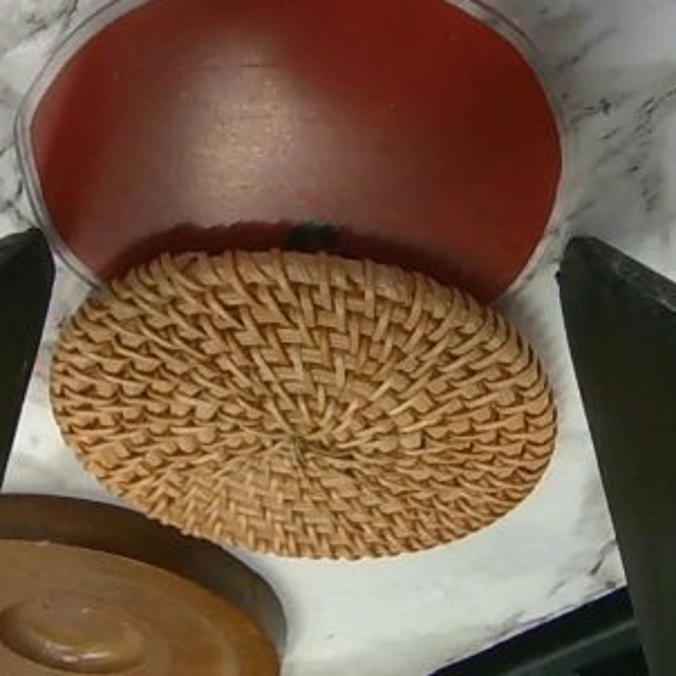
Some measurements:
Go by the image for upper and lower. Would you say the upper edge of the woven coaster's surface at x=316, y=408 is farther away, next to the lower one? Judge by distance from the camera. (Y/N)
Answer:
N
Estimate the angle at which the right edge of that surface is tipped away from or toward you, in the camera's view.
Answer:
6 degrees toward
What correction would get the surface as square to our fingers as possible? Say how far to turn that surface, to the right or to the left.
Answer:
turn it 3 degrees right
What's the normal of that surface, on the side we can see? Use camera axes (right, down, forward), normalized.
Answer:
(-0.04, 0.76, -0.65)
